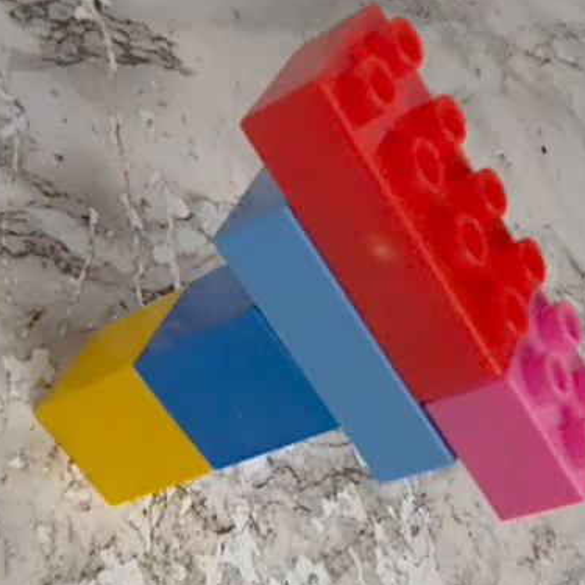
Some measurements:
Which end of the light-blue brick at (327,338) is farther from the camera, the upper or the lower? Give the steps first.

Ends: upper (230,196); lower (425,482)
Axis, lower to upper (right, down, forward): x=-0.55, y=-0.76, z=-0.34
Result: The lower end

